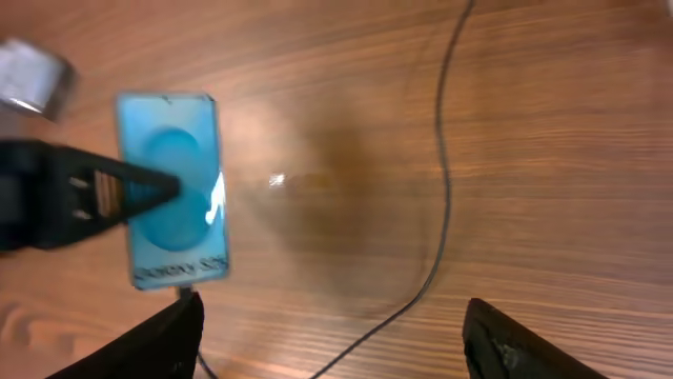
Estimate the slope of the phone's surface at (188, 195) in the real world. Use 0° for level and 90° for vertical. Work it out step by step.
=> Normal (right, down, forward): (0.32, -0.01, -0.95)
Up: (-0.37, 0.03, -0.93)
Result: 41°
